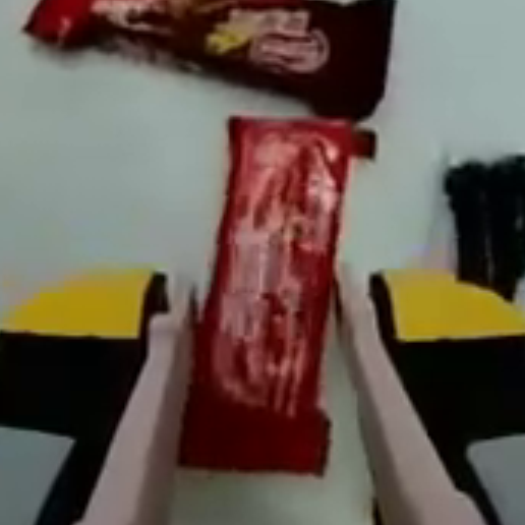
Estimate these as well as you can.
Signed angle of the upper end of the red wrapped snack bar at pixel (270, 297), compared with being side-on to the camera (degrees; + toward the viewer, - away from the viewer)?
-6

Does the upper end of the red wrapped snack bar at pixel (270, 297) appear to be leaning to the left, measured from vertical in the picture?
No.

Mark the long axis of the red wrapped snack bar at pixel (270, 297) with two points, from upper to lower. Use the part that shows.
(302, 114) and (236, 477)

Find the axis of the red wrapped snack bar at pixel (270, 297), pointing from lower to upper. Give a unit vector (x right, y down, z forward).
(0.17, -0.97, 0.15)

